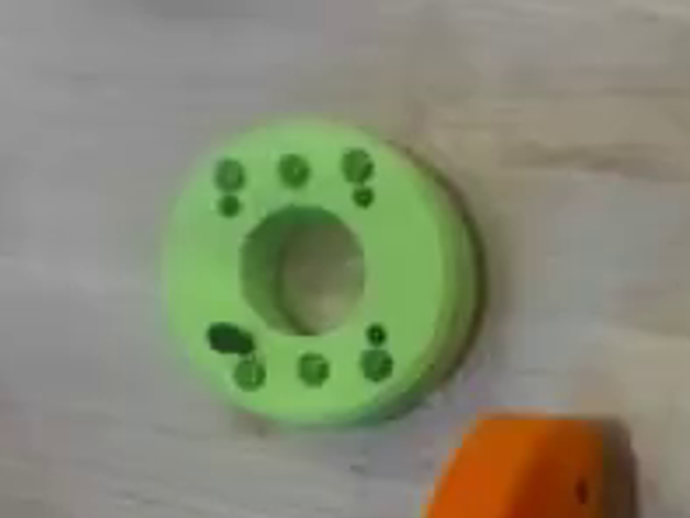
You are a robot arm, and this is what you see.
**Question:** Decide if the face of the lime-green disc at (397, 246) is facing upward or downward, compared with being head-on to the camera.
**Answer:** Upward

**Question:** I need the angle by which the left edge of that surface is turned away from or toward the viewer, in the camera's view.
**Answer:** 25° away from the viewer

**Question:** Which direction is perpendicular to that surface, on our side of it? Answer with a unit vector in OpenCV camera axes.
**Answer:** (-0.45, -0.17, -0.88)

